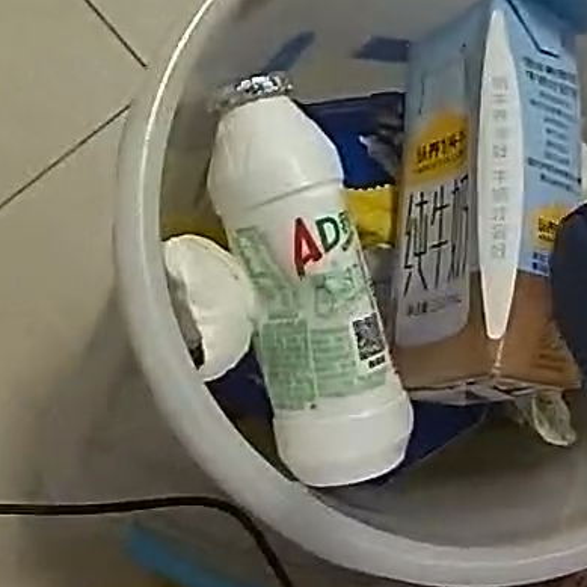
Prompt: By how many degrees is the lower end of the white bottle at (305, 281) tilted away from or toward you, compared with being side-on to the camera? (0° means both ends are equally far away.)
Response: Away from me by 4°.

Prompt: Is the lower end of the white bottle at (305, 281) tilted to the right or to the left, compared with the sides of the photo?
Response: To the right.

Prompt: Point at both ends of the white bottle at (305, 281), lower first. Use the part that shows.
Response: (362, 482) and (248, 79)

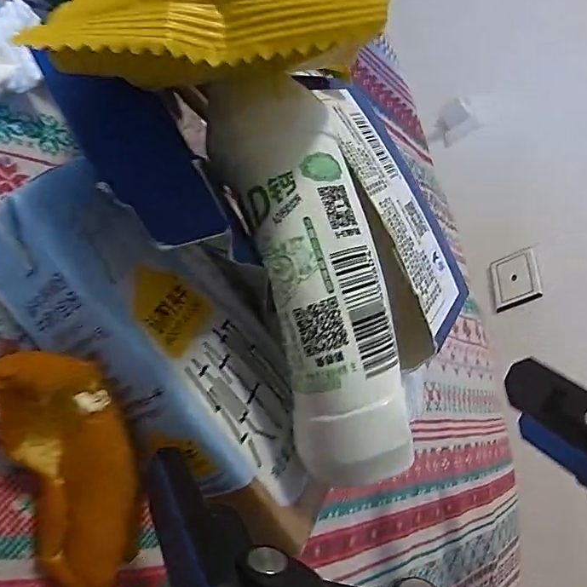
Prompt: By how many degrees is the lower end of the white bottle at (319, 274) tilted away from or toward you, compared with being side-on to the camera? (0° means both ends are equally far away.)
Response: Away from me by 5°.

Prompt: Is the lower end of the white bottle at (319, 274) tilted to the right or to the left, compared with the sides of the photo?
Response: To the right.

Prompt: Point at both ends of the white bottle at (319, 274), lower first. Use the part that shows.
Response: (361, 485) and (249, 71)

